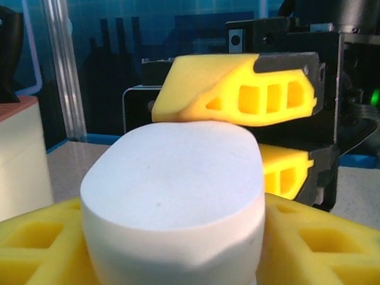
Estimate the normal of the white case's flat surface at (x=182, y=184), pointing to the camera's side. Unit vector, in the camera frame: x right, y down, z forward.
(0.01, -0.88, -0.47)
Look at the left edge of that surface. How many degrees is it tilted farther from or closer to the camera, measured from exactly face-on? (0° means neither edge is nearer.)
0°
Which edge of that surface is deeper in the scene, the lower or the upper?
The upper edge
